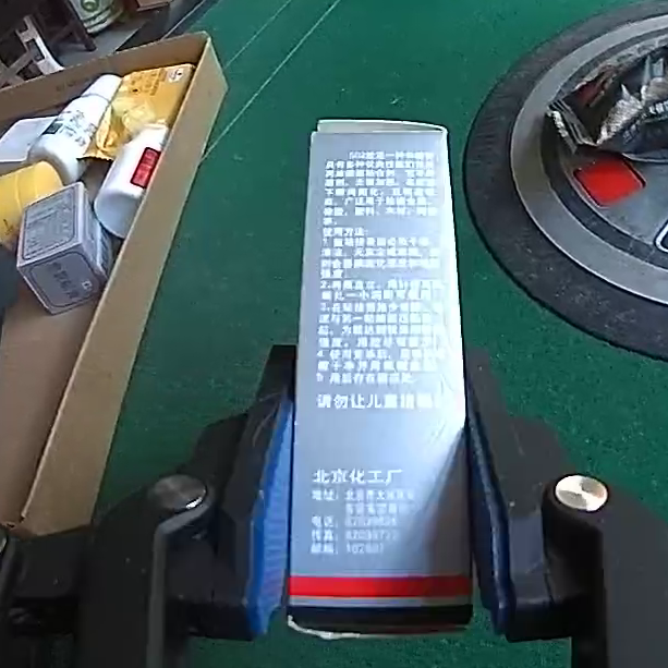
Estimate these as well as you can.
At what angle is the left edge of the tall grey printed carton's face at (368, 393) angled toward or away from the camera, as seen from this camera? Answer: 0°
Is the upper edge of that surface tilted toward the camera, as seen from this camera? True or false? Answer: false
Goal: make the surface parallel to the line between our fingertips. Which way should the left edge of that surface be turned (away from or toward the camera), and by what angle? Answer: 0°
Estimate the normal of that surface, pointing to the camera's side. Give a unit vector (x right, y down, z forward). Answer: [-0.05, -0.44, -0.90]
